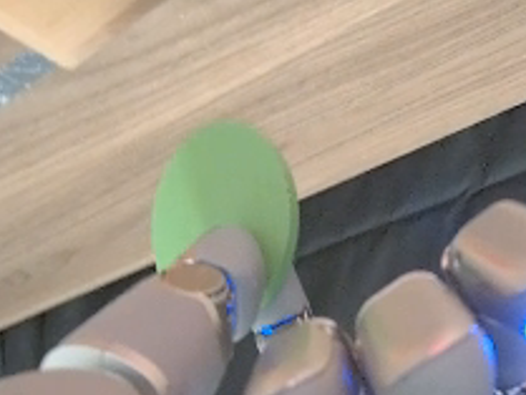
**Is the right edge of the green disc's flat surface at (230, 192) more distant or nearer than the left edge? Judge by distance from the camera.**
nearer

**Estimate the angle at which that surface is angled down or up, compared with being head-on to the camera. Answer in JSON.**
{"direction": "up", "degrees": 21}

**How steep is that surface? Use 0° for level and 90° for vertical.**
89 degrees

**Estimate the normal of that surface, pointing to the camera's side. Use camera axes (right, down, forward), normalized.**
x=-0.52, y=-0.30, z=-0.80

